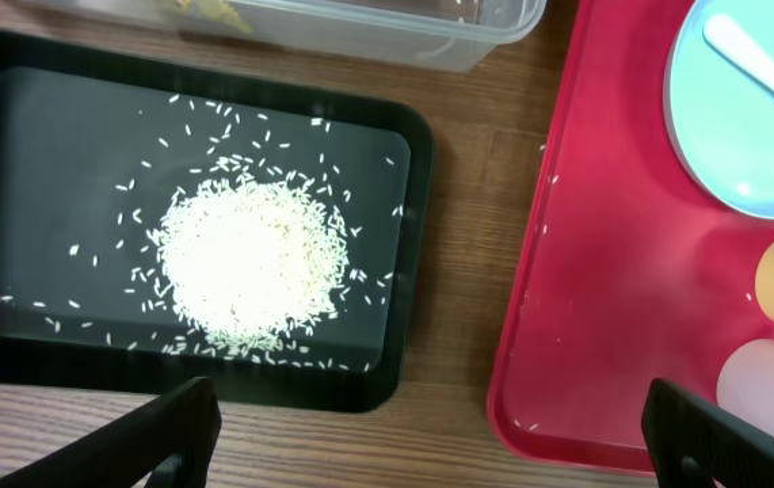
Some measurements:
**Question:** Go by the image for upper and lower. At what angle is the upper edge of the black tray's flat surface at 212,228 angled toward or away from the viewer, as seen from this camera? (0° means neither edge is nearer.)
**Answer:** 5 degrees toward

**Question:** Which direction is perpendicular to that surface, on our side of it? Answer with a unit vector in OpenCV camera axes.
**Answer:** (0.03, 0.11, -0.99)

